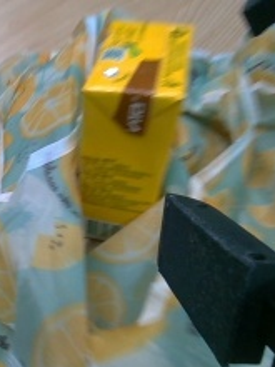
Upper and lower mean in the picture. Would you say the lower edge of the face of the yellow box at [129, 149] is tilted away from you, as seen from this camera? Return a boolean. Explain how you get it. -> Normal (right, down, forward): [-0.09, 0.69, -0.72]
Result: True
